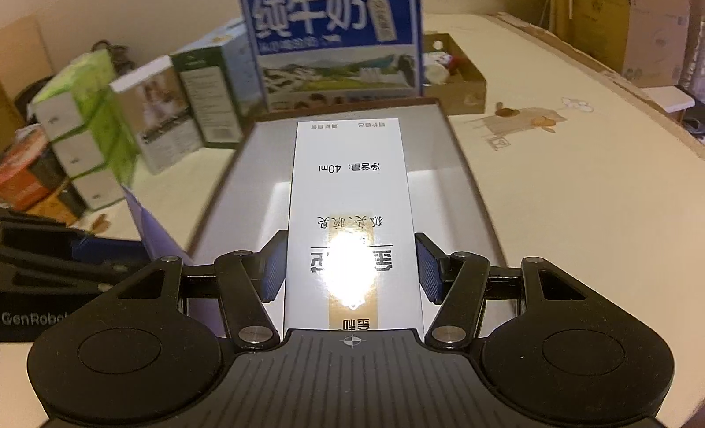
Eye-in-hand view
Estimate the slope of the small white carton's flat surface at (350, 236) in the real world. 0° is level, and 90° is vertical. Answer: 18 deg
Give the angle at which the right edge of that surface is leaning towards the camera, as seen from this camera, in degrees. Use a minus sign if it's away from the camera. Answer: 1
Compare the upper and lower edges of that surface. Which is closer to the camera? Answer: lower
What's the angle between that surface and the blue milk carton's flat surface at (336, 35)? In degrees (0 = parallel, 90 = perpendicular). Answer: 73 deg
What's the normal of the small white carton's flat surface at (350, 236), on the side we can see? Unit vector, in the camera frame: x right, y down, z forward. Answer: [-0.01, -0.44, -0.90]
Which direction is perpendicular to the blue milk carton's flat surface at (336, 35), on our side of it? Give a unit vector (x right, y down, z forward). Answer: [-0.17, 0.71, -0.68]
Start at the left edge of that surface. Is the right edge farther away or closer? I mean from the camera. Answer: closer
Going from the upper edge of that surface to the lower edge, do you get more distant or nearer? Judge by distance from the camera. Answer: more distant
